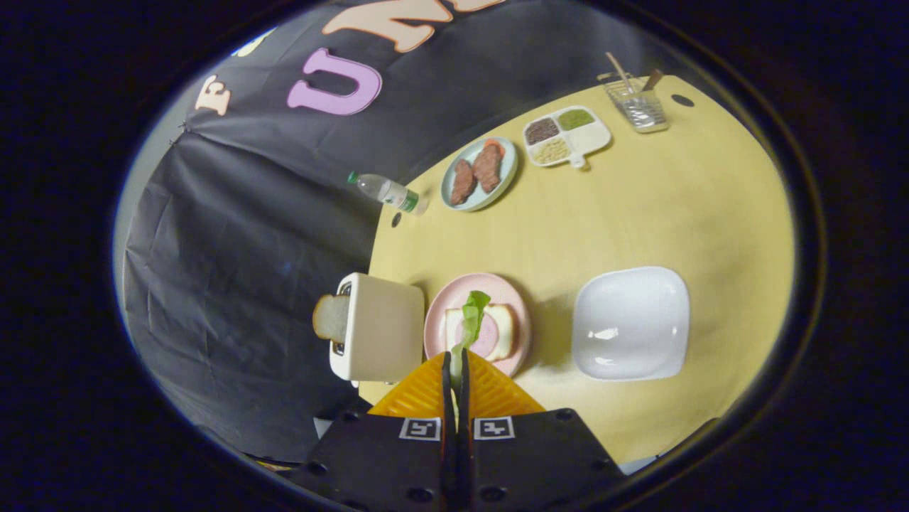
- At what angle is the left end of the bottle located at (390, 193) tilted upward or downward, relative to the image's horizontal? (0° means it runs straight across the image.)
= upward by 24°
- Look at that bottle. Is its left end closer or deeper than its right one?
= closer
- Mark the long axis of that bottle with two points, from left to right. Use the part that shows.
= (356, 178) and (424, 209)
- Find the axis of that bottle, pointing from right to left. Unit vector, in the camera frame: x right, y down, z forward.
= x=-0.77, y=-0.36, z=-0.52
